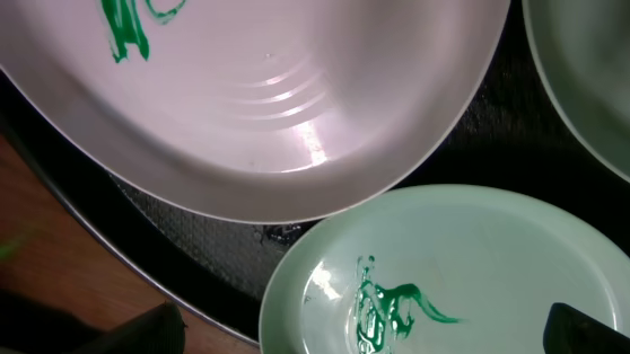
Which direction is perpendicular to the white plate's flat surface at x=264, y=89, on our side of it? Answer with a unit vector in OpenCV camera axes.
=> [-0.25, 0.48, -0.84]
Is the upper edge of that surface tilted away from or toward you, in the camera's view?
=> toward me
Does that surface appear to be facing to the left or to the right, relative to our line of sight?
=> to the left
